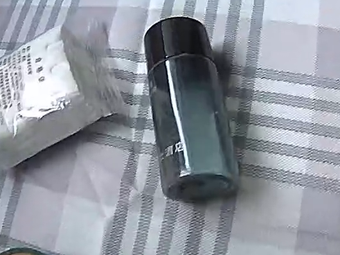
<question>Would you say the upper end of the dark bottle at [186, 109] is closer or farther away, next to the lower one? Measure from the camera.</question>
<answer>farther away</answer>
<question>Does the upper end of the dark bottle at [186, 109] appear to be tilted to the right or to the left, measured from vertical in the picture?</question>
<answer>left</answer>
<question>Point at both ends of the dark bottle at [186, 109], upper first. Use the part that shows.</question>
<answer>[168, 17] and [203, 202]</answer>
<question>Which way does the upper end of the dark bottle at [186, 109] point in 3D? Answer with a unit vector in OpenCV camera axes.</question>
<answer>[-0.15, -0.89, 0.42]</answer>
